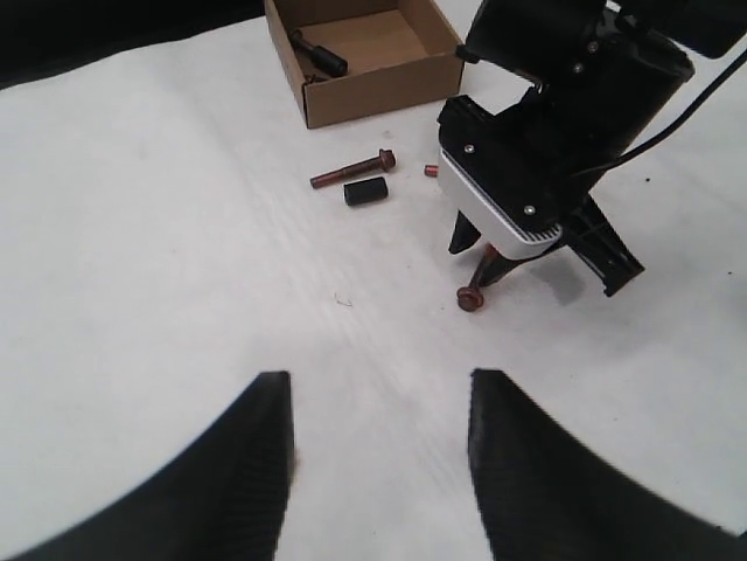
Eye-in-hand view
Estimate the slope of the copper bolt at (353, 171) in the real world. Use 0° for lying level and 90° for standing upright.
5 degrees.
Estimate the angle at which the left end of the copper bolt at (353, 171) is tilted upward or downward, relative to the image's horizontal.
18 degrees downward.
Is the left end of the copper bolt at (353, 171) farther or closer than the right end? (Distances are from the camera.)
Closer.
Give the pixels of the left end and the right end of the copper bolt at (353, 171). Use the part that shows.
(311, 184) and (395, 157)
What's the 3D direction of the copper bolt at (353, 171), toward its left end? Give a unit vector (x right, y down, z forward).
x=-0.94, y=0.33, z=-0.12
